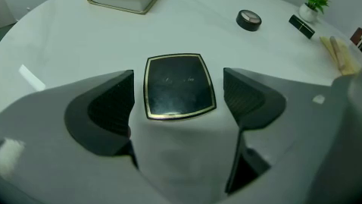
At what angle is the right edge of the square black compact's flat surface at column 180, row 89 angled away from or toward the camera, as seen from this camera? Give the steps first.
Normal (right, down, forward): (0.08, -0.18, -0.98)
Result: 4° away
